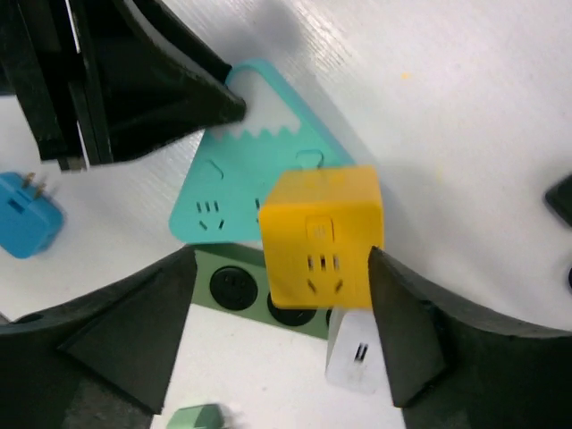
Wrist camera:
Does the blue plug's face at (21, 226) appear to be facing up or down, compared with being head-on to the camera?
down
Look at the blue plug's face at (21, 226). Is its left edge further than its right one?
yes
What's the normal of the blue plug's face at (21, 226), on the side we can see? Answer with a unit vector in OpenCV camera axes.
x=-0.14, y=0.25, z=-0.96
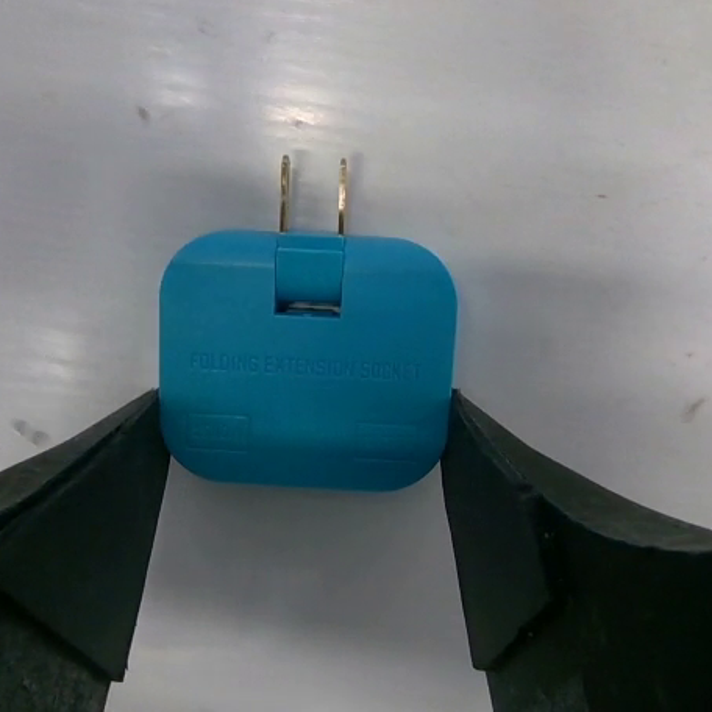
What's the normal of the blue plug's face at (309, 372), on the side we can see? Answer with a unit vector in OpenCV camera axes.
x=0.03, y=0.15, z=-0.99
